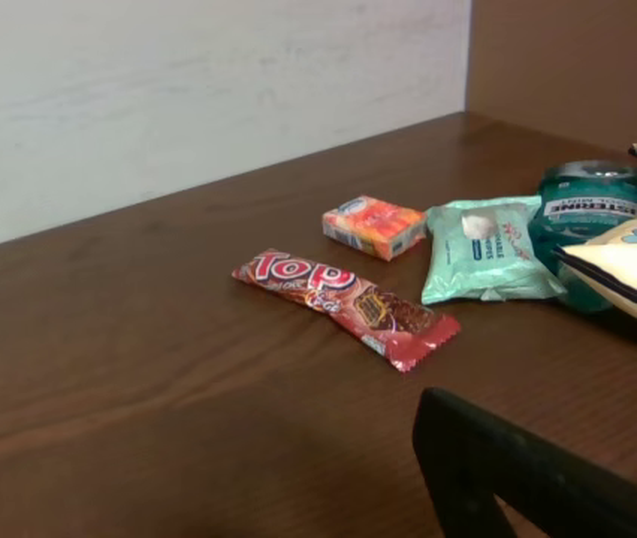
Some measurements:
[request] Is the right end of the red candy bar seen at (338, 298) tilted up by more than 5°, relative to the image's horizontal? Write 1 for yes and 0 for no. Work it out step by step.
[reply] Ends: right (445, 354); left (245, 249)
Result: 0
